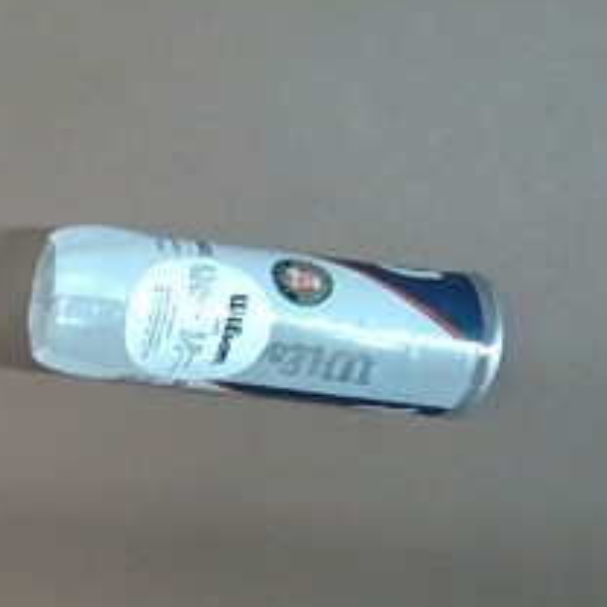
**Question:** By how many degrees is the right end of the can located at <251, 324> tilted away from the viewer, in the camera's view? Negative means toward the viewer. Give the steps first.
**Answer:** Ends: right <501, 354>; left <31, 298>
Axis, left to right (right, down, forward): (0.92, 0.14, 0.37)
Result: 20

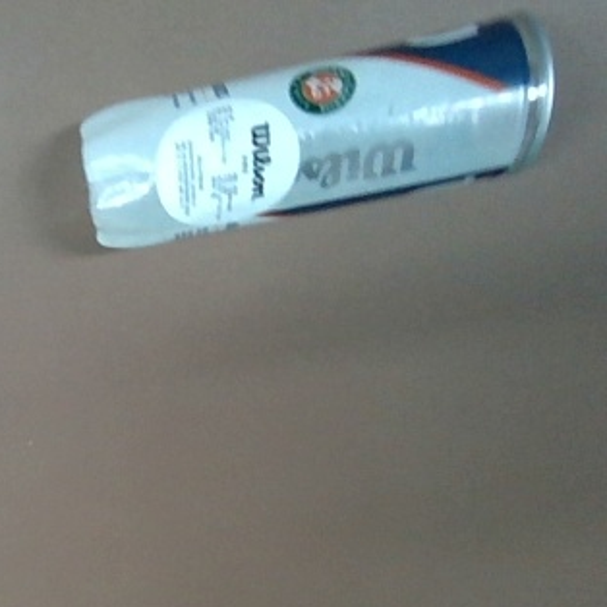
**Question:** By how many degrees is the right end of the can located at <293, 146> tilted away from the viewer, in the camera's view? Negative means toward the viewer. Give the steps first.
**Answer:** Ends: right <553, 89>; left <87, 190>
Axis, left to right (right, down, forward): (0.97, -0.14, 0.21)
Result: 13

